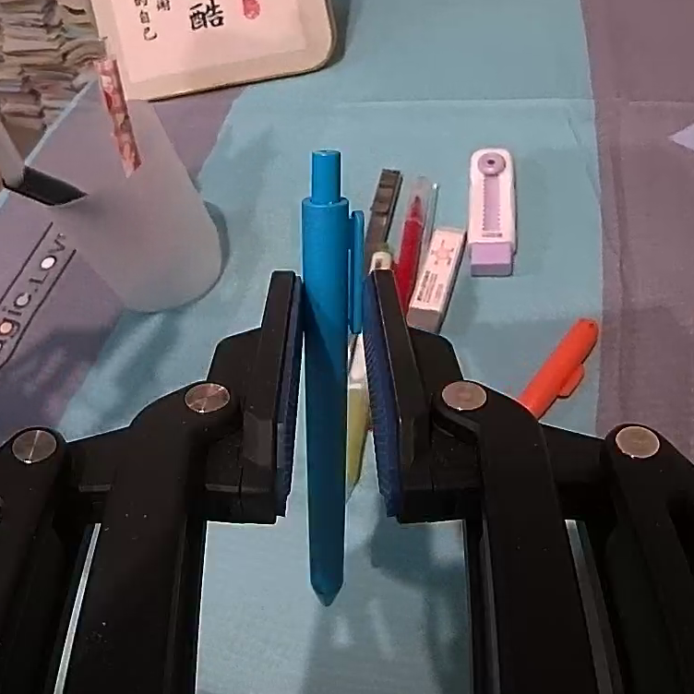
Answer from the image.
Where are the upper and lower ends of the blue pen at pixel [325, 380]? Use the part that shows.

[325, 150] and [326, 604]

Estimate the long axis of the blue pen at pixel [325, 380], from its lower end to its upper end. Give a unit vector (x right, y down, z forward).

x=0.01, y=-0.88, z=-0.47

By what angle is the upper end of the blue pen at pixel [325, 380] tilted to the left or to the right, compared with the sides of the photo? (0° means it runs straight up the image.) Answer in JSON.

{"direction": "none", "degrees": 0}

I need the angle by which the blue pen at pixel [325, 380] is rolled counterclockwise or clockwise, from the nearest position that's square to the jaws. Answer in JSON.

{"direction": "none", "degrees": 0}

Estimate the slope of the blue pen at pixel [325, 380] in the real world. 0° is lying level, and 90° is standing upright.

53°.

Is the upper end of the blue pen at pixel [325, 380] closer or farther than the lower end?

Closer.

